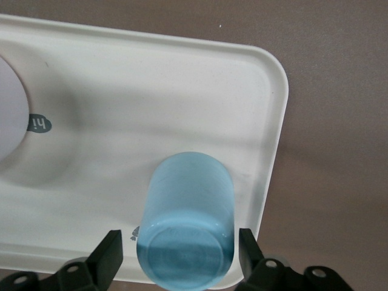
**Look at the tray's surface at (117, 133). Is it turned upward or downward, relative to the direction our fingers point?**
down

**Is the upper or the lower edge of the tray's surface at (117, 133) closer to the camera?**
upper

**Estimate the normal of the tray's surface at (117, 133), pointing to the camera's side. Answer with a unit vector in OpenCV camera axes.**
(-0.01, 0.26, -0.97)

